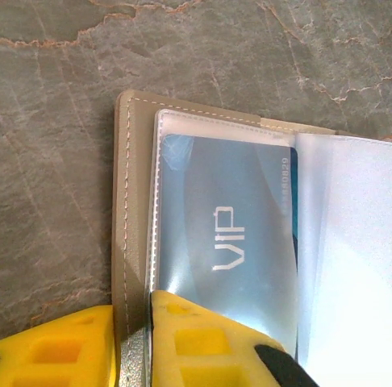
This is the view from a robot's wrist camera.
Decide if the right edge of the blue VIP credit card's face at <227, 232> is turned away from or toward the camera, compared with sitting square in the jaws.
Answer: away
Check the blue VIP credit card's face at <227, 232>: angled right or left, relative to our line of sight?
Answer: right
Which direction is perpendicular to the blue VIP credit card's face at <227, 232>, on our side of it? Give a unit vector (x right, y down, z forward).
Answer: x=0.52, y=-0.10, z=-0.85
